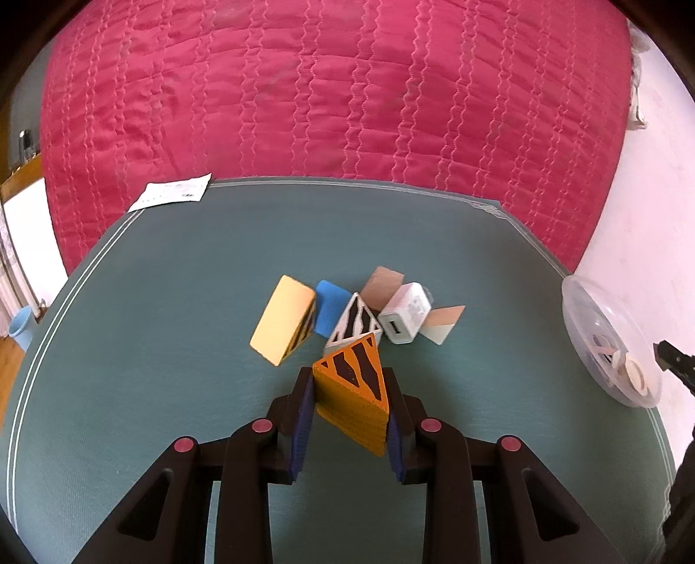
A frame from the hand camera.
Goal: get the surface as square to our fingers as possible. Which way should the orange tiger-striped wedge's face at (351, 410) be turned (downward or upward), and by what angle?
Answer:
turn it 11° upward
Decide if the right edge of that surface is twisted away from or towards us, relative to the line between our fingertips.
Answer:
towards us
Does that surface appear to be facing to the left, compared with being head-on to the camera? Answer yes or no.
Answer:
yes
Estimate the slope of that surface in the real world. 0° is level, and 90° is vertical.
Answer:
81°
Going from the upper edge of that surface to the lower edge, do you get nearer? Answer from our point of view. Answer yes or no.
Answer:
no
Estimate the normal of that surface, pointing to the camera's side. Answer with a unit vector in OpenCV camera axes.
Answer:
x=-0.64, y=0.28, z=-0.72
